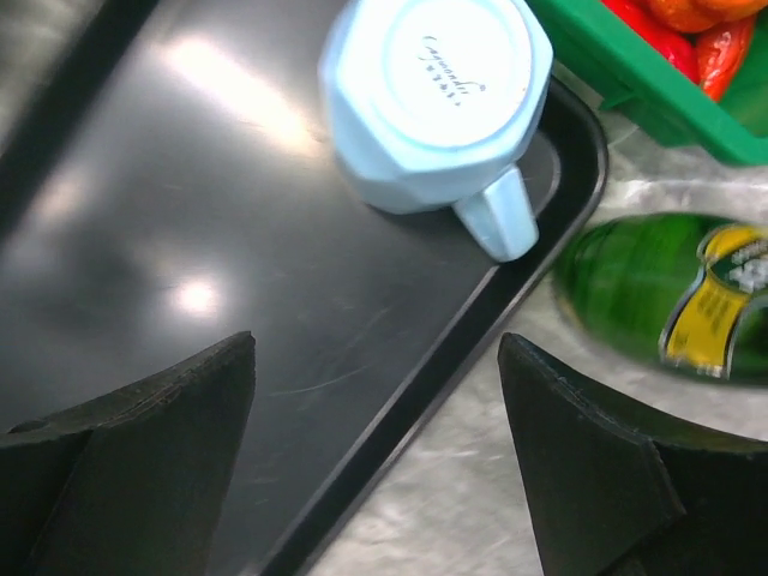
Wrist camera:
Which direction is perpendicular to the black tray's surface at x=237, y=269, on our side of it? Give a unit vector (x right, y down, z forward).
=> x=0.04, y=0.15, z=-0.99
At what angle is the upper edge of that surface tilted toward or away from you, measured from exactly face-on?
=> 7 deg toward me
